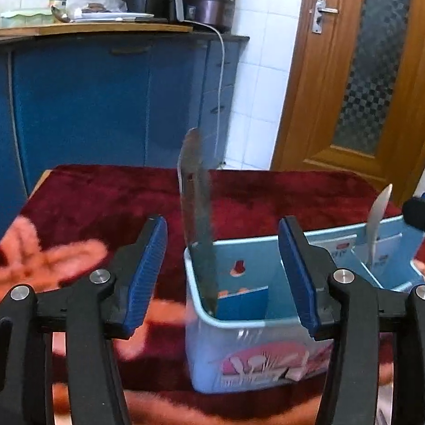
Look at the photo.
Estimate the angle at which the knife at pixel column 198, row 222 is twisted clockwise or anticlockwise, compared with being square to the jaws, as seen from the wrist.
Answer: Anticlockwise by 6°
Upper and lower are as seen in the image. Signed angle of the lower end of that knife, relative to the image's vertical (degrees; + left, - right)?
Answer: -7
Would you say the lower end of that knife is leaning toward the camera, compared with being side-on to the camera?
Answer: No
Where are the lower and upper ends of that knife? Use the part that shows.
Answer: column 212, row 315 and column 187, row 128
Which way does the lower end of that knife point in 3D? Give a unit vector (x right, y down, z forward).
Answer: (0.10, 0.95, 0.30)
